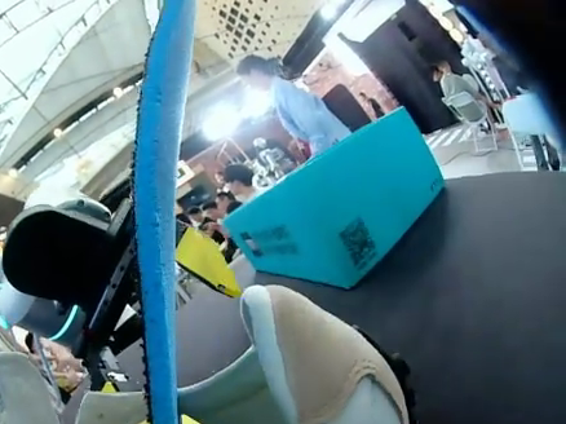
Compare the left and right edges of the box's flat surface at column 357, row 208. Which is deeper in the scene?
Right
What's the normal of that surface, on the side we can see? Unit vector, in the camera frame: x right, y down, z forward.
[0.40, -0.16, -0.90]
